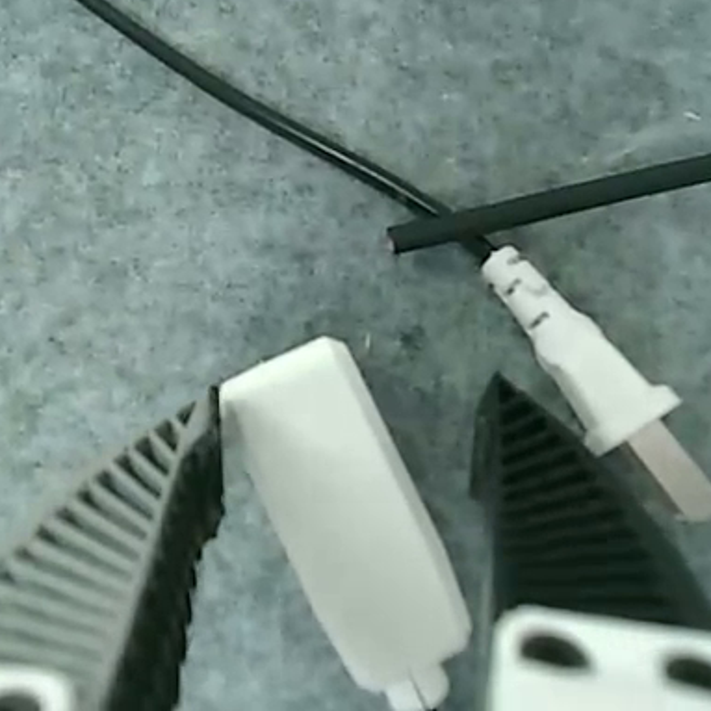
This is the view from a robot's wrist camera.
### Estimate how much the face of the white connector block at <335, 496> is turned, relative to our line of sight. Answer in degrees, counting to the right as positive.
0

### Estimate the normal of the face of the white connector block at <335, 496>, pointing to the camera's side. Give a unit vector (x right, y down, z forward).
[0.02, 0.01, -1.00]

